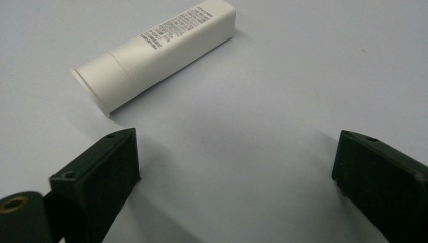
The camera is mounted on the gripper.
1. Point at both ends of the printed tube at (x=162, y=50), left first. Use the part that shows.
(x=86, y=92) and (x=235, y=10)
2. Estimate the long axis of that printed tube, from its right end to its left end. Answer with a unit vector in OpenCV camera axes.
(-0.74, 0.57, -0.36)
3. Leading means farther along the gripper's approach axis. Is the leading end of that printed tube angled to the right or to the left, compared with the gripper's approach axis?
right
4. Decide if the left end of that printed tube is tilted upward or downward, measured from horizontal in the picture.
down
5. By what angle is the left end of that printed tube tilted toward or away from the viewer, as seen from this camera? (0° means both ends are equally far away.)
23 deg toward
